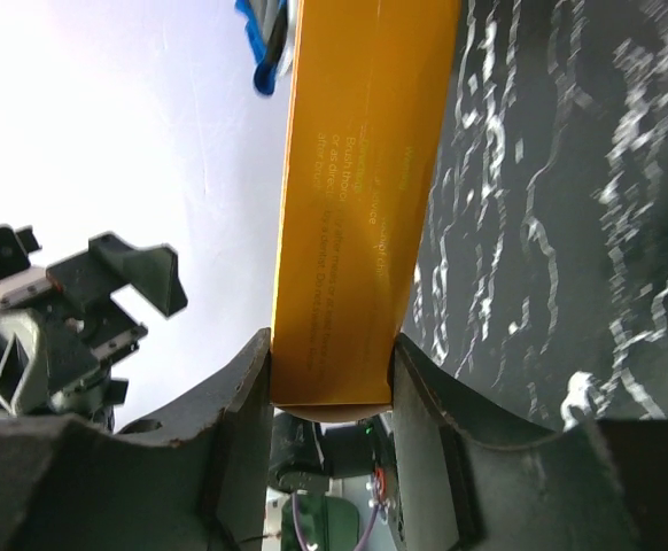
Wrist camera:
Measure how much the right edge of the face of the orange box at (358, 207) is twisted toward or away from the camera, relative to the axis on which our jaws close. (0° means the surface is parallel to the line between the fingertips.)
Away by 6°.
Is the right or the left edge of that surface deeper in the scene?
Right.
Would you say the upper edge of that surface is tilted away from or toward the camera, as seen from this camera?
Toward.
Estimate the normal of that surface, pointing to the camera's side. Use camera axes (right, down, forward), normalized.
(0.10, 0.31, -0.94)
